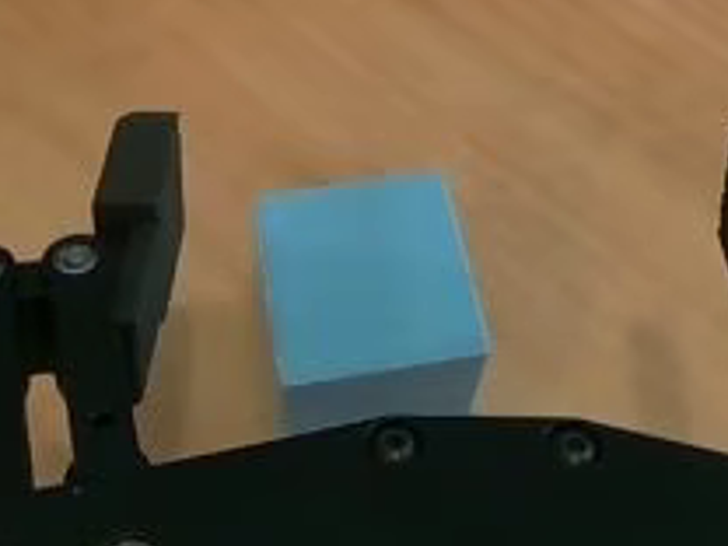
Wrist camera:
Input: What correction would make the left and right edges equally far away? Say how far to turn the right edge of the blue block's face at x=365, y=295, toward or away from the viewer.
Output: turn it toward the viewer by 4°
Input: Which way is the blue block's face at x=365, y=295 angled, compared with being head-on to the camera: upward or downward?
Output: upward
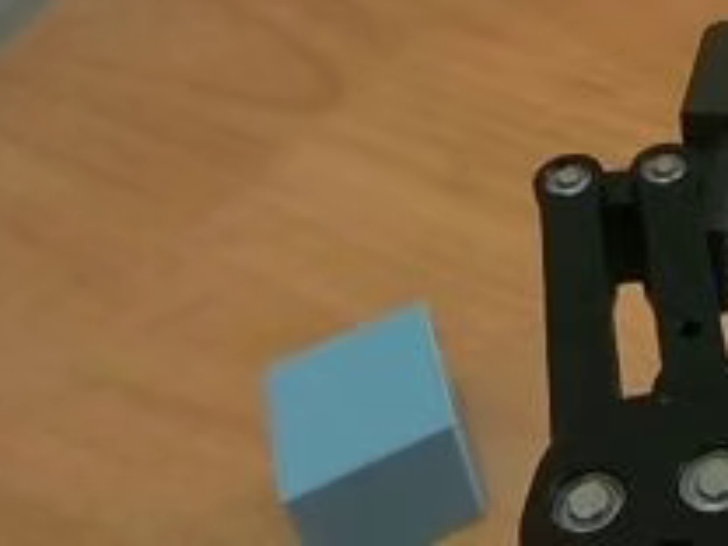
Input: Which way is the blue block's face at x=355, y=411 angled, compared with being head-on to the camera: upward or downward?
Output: upward
